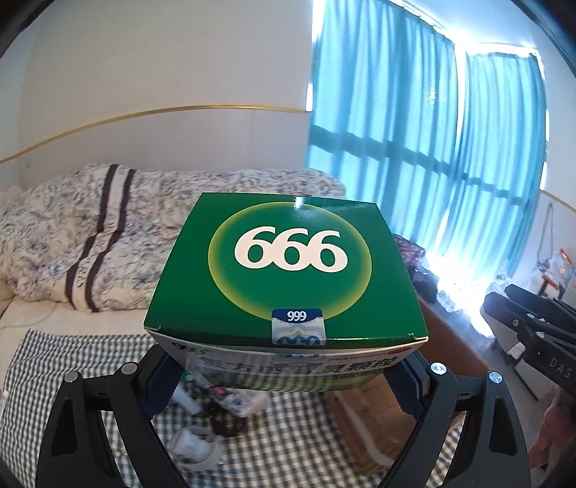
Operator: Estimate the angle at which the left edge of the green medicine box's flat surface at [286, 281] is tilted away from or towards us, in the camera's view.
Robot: 4 deg towards us.
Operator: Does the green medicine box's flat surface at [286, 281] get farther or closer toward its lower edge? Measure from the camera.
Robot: Closer.
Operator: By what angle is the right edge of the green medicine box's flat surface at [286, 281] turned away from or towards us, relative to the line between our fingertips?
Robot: 2 deg away from us.
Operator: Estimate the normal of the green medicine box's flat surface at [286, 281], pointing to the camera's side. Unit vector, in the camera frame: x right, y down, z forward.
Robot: (0.07, -0.69, -0.72)
